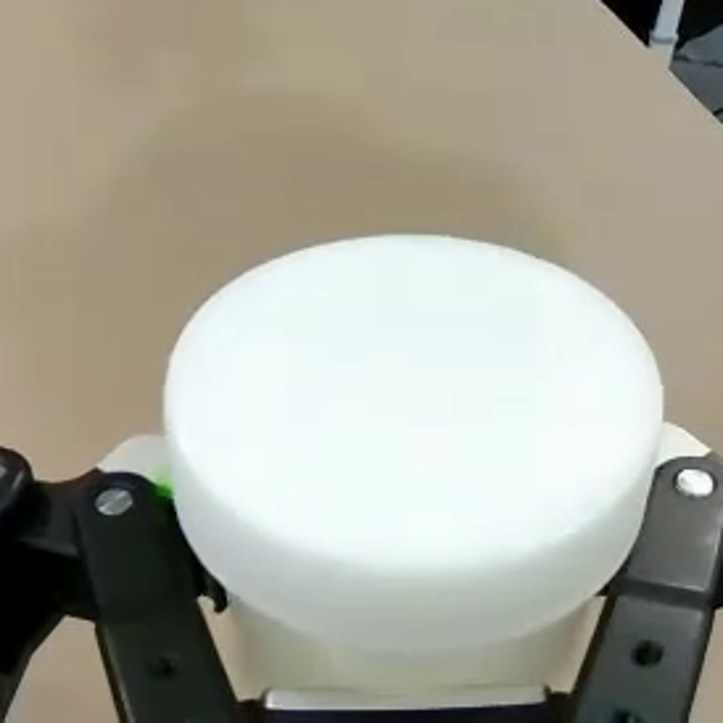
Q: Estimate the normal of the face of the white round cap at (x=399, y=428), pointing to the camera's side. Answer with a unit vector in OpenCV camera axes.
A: x=-0.04, y=-0.74, z=-0.67
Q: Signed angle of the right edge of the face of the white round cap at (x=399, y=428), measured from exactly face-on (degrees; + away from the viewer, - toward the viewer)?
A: -2
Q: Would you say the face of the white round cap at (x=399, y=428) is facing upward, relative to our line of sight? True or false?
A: true
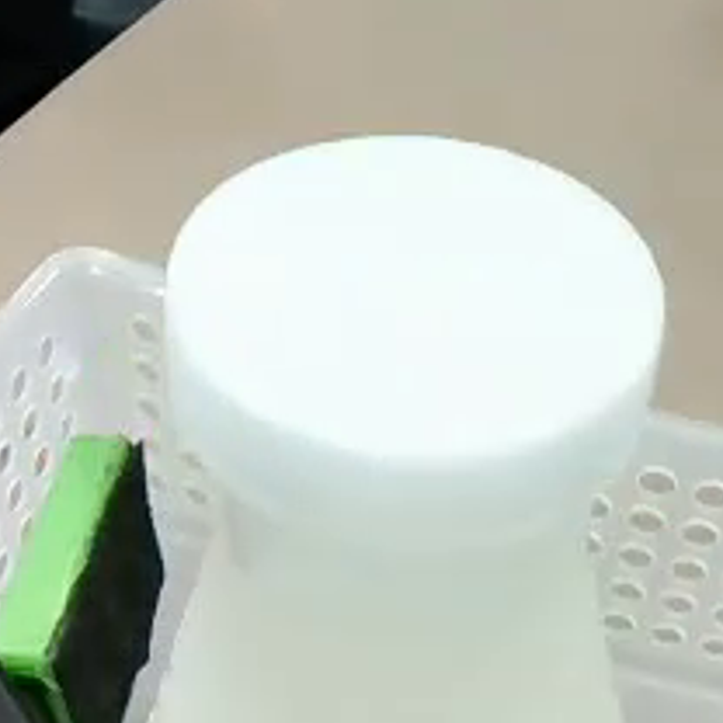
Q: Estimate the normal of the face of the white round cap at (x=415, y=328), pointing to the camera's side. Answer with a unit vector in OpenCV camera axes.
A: x=-0.01, y=-0.74, z=-0.68
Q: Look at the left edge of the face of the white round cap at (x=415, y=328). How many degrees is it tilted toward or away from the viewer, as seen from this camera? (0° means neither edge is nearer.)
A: toward by 2°
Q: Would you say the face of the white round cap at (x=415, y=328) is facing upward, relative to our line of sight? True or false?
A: true
